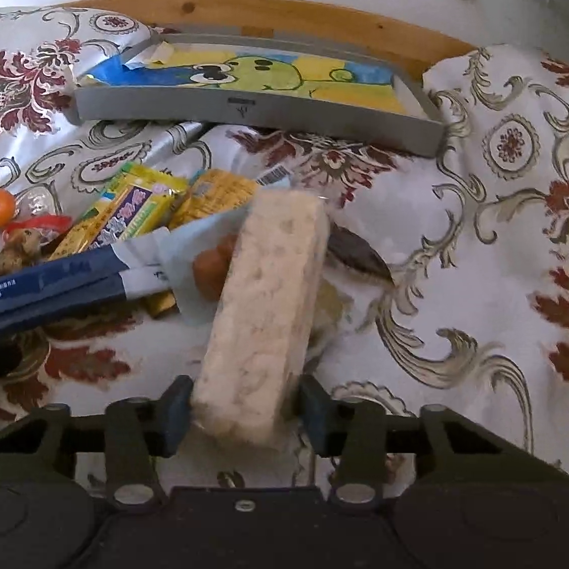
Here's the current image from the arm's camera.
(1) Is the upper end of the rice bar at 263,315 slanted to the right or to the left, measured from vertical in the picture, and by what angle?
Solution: right by 16°
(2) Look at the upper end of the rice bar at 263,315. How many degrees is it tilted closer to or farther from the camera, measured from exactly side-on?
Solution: farther by 28°
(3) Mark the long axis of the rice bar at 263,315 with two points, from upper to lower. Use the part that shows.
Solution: 298,190 and 227,440
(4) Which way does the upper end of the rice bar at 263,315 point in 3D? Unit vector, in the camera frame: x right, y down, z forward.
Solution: (0.22, -0.84, 0.50)
